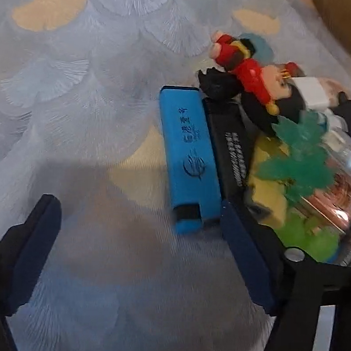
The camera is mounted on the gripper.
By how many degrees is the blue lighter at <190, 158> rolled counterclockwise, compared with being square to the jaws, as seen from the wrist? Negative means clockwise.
5

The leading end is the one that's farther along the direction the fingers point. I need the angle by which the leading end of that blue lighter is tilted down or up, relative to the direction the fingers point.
46 deg up.

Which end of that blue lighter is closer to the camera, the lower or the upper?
The lower end.

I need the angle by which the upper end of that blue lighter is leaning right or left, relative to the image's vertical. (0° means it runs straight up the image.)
9 deg left.

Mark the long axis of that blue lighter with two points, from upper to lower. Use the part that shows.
<177, 83> and <200, 232>

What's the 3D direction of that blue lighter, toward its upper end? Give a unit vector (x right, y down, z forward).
(-0.12, -0.94, 0.31)

